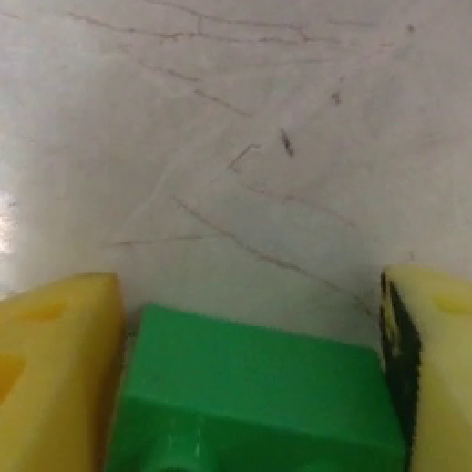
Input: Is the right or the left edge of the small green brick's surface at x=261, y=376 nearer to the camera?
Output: Left.
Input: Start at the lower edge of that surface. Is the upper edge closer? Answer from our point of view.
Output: No.
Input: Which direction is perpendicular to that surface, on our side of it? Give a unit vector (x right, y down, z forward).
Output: (0.20, -0.91, -0.37)
